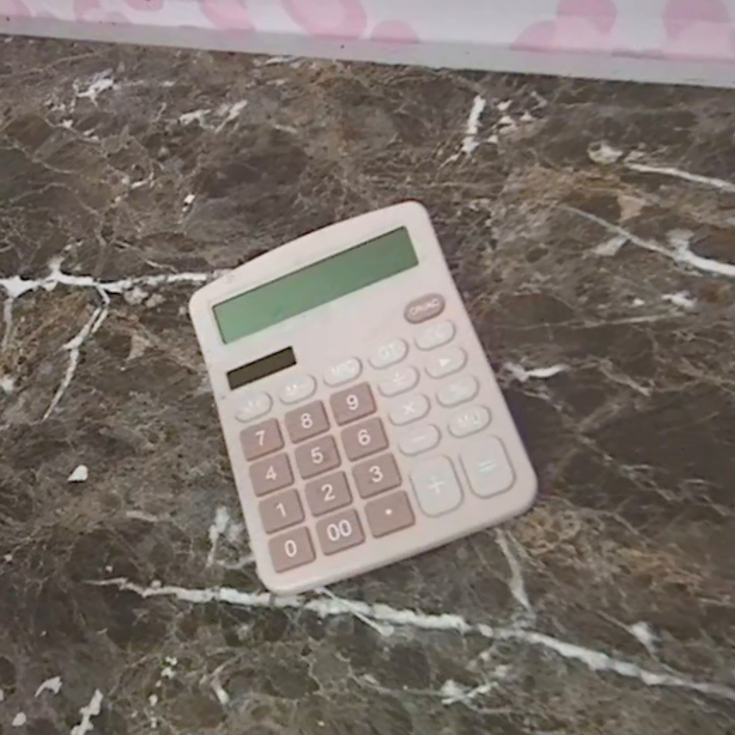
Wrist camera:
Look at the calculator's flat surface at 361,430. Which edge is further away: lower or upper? Upper
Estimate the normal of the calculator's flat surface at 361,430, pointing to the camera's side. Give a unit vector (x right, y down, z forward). (-0.17, -0.46, -0.87)
